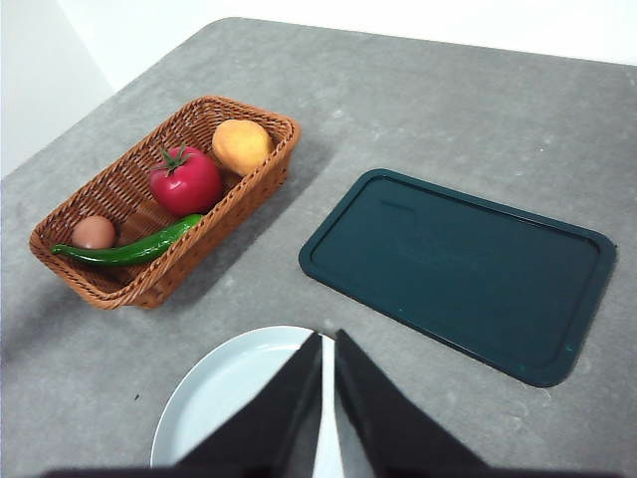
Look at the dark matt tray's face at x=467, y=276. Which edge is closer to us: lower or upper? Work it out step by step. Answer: Normal (right, down, forward): (-0.23, -0.62, -0.75)
Result: Lower.
